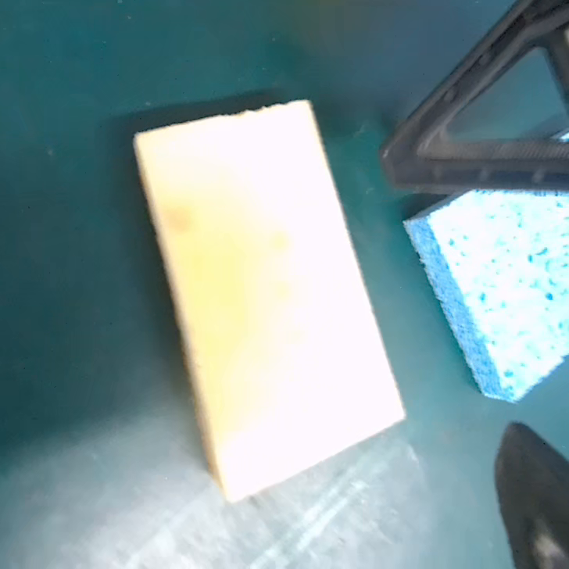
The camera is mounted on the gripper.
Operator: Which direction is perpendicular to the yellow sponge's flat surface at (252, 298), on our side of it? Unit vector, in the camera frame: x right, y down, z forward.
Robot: x=0.38, y=-0.02, z=-0.92
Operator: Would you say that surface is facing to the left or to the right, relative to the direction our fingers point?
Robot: to the right
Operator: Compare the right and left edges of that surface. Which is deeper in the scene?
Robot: the right edge
